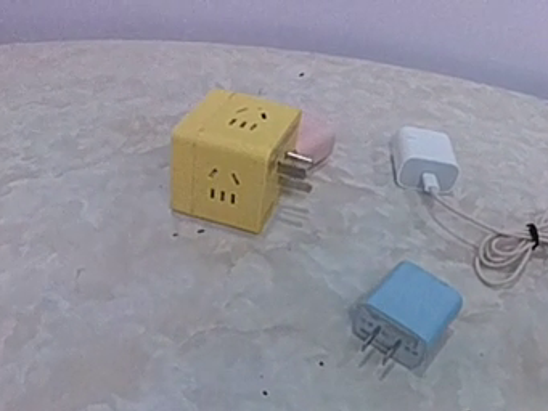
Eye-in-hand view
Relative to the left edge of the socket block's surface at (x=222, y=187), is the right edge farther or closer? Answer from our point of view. closer
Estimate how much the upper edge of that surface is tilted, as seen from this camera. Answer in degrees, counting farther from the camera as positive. -36
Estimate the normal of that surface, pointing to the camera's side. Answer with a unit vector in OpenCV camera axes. x=-0.32, y=0.56, z=-0.76
